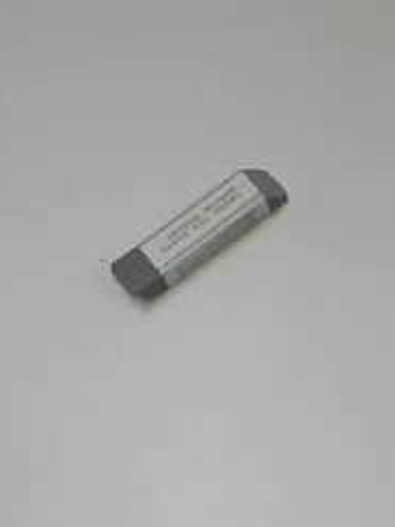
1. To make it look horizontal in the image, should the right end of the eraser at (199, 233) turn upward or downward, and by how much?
turn it 37° downward
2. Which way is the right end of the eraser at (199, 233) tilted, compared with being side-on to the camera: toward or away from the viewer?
away from the viewer
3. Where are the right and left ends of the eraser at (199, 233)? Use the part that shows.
(275, 175) and (124, 290)
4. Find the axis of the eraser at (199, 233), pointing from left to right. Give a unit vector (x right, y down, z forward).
(0.79, -0.60, 0.15)
